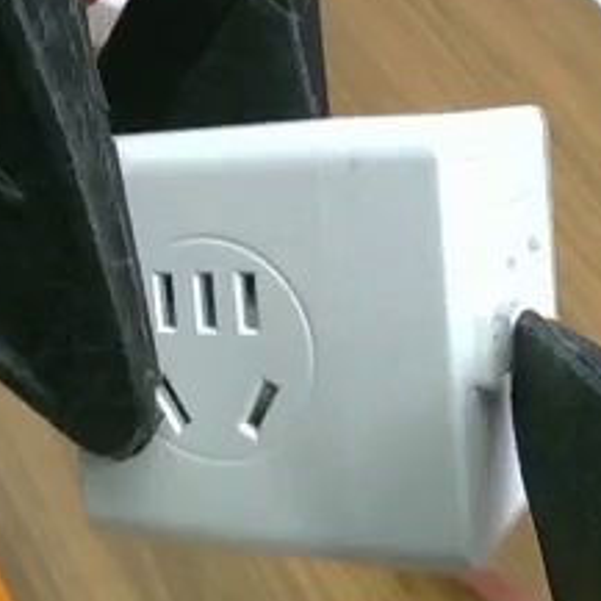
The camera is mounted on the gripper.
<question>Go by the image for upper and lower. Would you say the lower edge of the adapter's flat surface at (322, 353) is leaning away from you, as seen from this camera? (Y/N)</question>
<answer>Y</answer>
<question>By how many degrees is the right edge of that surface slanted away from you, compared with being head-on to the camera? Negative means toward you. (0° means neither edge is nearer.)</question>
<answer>-23</answer>
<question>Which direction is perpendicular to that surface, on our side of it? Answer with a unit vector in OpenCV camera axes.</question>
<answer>[-0.40, 0.18, -0.90]</answer>
